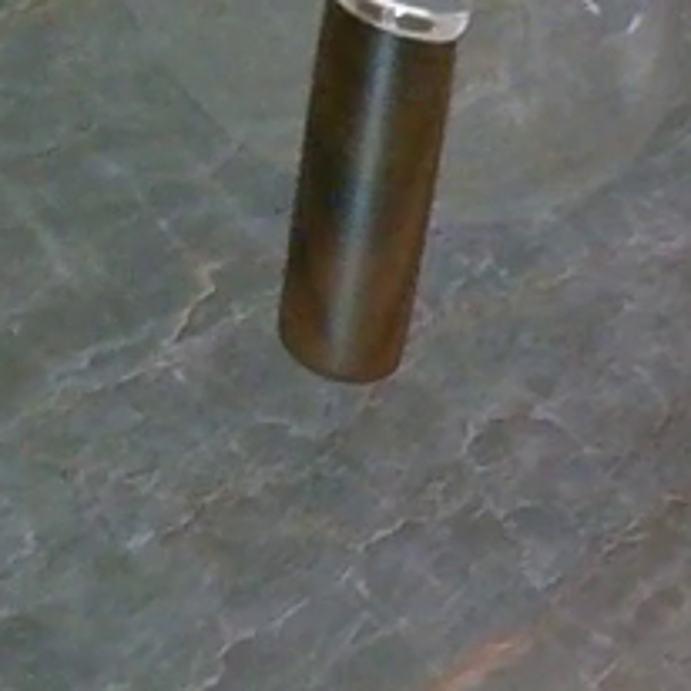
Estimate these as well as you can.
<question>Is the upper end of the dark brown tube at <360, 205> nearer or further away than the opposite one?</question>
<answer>nearer</answer>
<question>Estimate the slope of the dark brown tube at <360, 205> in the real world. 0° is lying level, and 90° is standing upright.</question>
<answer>61 degrees</answer>
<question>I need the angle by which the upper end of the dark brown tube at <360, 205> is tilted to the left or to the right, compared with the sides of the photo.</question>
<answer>right by 9 degrees</answer>
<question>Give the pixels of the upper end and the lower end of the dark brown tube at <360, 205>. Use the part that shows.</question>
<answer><391, 18> and <331, 377></answer>
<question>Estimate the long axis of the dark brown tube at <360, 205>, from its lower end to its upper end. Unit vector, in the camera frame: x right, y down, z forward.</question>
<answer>x=0.19, y=-0.86, z=-0.47</answer>
